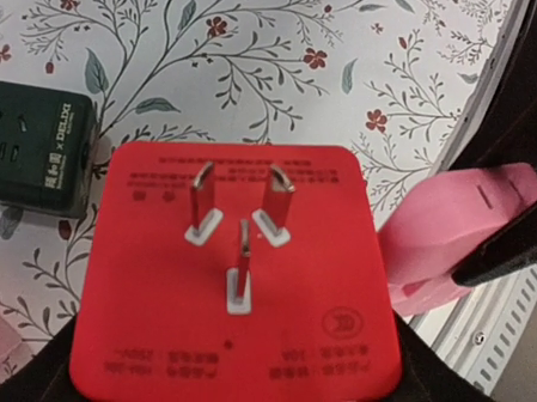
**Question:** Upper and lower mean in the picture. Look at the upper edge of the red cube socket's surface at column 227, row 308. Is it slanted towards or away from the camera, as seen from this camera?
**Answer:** Away from the camera

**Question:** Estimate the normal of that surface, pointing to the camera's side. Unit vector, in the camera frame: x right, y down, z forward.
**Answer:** (0.12, -0.52, -0.85)

